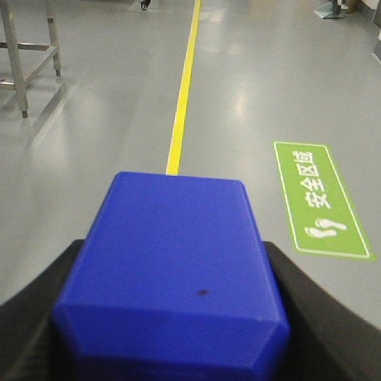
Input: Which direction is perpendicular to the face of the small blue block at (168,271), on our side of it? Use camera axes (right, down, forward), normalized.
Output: [0.05, -0.92, -0.38]
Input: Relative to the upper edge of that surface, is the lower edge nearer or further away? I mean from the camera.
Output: nearer
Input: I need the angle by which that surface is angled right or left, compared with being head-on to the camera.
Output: 3 deg right
